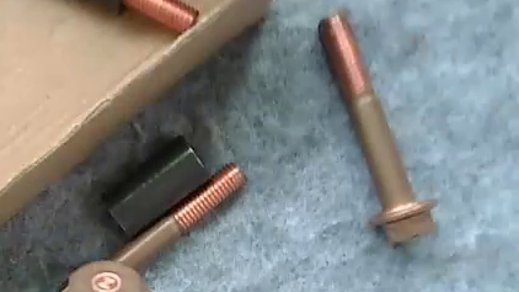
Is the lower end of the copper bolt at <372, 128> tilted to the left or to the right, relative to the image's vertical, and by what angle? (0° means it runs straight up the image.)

Right by 21 degrees.

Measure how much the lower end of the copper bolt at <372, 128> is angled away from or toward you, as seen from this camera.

Toward by 5 degrees.

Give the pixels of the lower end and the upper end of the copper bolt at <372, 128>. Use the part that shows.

<414, 238> and <329, 16>

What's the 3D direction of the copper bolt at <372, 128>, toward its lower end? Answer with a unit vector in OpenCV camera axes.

x=0.35, y=0.93, z=-0.13

